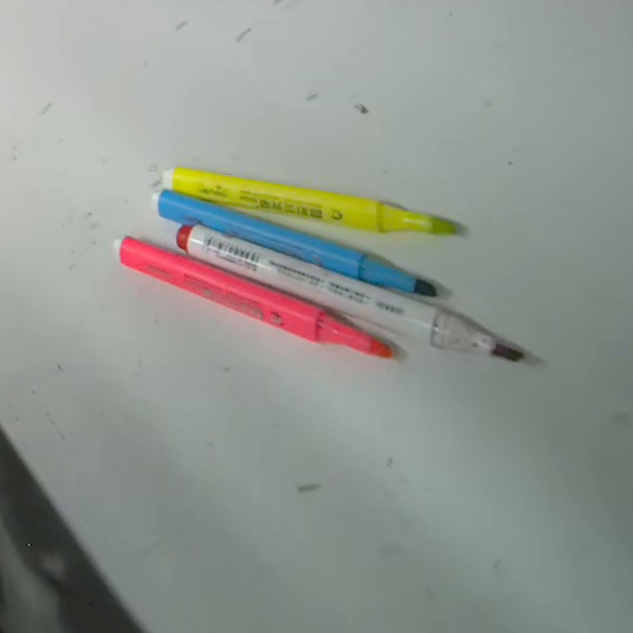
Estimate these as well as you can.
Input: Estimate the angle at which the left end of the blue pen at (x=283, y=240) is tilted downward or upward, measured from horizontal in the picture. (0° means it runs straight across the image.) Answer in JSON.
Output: {"direction": "up", "degrees": 19}
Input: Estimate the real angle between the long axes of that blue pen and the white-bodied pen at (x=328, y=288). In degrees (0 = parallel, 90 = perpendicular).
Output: 3 degrees
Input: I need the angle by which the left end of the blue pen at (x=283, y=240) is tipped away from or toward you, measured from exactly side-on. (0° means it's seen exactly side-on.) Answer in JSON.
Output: {"direction": "away", "degrees": 16}
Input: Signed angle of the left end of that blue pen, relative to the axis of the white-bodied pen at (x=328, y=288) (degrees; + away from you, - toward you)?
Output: 3
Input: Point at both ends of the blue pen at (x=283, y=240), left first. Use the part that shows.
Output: (x=157, y=197) and (x=437, y=291)
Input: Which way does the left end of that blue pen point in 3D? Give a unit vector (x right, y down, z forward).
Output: (-0.92, -0.31, 0.23)
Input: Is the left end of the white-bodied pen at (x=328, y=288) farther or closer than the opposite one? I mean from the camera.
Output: farther
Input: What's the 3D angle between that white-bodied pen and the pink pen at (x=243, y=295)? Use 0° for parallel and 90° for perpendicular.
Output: 3 degrees
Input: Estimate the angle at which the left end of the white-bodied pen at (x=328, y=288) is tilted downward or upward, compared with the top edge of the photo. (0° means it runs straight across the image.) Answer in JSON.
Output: {"direction": "up", "degrees": 20}
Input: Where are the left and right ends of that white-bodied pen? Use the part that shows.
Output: (x=177, y=234) and (x=523, y=358)
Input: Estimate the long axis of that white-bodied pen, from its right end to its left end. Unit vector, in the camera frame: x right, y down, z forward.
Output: (-0.94, -0.30, 0.17)
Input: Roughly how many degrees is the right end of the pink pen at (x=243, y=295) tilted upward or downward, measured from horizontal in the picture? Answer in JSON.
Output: {"direction": "down", "degrees": 22}
